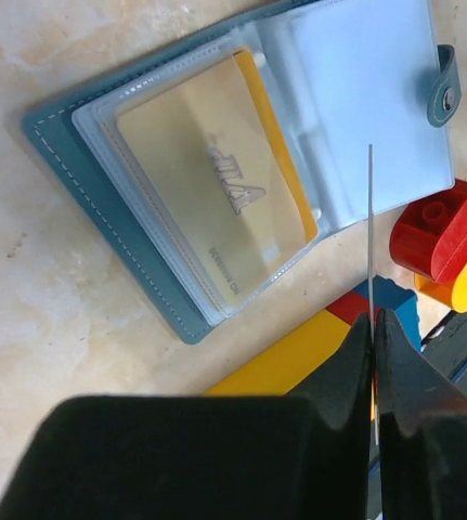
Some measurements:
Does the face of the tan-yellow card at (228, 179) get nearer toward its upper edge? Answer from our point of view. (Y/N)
Y
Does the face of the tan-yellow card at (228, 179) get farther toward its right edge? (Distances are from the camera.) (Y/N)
Y
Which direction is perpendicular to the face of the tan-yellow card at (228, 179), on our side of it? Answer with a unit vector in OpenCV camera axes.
x=0.52, y=0.30, z=-0.80
